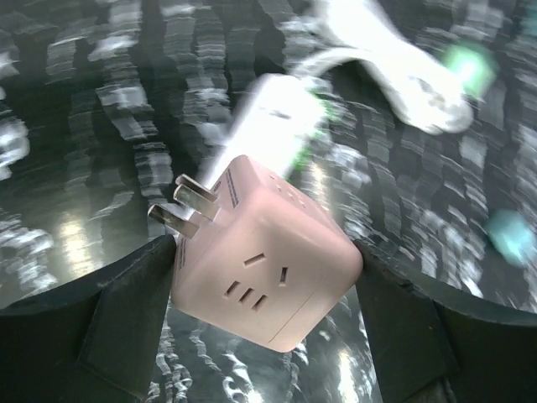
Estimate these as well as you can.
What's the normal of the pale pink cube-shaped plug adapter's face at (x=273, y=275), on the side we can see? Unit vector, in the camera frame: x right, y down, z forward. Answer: [0.17, 0.39, -0.90]
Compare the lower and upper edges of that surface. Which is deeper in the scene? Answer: Lower
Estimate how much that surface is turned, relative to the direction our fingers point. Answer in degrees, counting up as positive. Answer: 26
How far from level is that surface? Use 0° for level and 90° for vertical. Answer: 21 degrees
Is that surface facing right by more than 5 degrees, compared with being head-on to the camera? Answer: Yes
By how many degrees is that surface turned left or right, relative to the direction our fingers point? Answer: Right by 11 degrees
